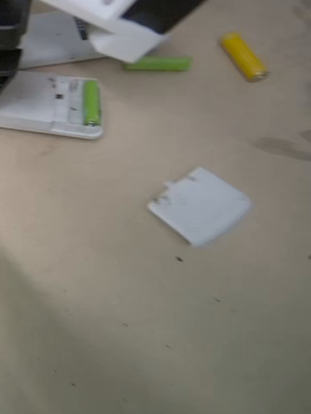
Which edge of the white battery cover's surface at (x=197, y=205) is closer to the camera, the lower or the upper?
the lower edge
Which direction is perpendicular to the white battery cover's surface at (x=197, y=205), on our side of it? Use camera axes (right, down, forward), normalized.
[0.40, -0.41, -0.82]
